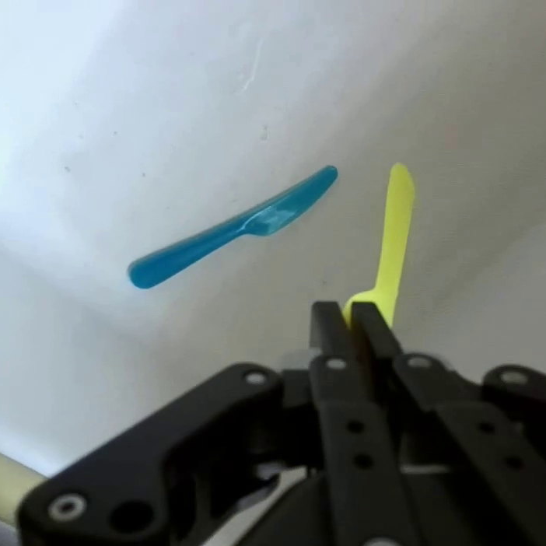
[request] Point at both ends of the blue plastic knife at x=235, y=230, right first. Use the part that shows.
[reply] x=342, y=180 and x=130, y=279
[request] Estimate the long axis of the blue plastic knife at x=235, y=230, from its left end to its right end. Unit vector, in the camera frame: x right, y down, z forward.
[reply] x=0.91, y=-0.42, z=0.00
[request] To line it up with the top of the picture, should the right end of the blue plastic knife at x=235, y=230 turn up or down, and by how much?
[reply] Turn it 25° down.
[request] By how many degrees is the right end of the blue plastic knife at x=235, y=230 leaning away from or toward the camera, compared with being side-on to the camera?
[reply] 2° toward the camera.
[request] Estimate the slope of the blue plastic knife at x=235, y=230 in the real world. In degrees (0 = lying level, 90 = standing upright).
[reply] 1°.
